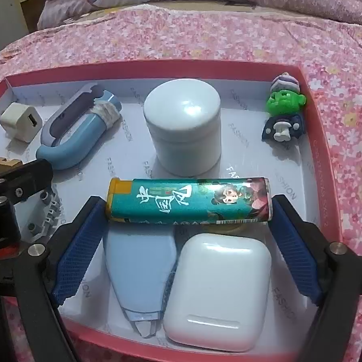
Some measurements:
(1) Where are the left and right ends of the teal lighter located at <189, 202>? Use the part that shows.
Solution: <106, 199> and <272, 199>
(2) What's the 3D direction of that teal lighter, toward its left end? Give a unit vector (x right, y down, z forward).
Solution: x=-0.99, y=0.01, z=0.11
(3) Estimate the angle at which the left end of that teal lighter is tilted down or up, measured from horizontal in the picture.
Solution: 0°.
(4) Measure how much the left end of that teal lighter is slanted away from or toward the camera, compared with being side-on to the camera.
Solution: Away by 5°.
